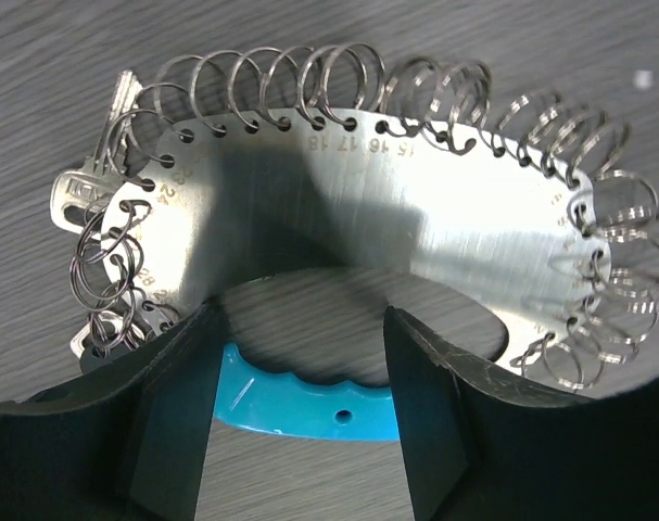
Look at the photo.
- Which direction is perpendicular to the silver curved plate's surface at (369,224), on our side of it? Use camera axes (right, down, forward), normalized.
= (0.08, 0.38, -0.92)
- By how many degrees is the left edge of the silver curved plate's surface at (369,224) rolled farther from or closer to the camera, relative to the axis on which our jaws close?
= 2° closer to the camera
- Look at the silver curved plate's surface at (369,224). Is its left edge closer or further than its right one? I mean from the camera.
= closer
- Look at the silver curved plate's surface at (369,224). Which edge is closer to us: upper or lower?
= the upper edge
